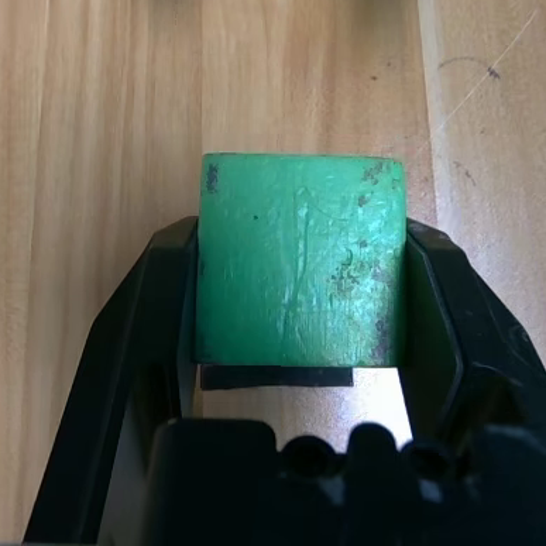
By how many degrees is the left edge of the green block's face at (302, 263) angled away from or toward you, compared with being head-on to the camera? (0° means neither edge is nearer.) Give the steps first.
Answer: Normal (right, down, forward): (0.08, -0.05, -1.00)
Result: 8° toward me.
